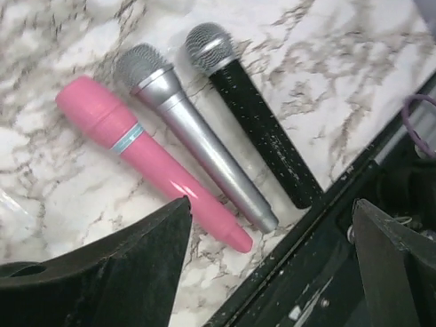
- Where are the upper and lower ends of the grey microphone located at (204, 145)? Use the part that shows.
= (128, 50) and (272, 230)
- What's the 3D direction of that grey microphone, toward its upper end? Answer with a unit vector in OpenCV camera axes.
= (-0.60, -0.76, -0.24)
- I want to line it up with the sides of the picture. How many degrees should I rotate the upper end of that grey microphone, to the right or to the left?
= turn it to the right by 39 deg
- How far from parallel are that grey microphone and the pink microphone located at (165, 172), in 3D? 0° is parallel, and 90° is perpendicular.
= 7 deg
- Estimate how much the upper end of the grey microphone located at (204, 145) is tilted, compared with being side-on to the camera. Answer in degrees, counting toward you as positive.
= 11
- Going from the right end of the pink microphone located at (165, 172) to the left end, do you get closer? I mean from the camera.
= yes
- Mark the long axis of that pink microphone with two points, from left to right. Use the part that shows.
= (66, 85) and (251, 248)
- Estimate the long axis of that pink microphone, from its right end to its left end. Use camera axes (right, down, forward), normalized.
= (-0.69, -0.68, -0.25)
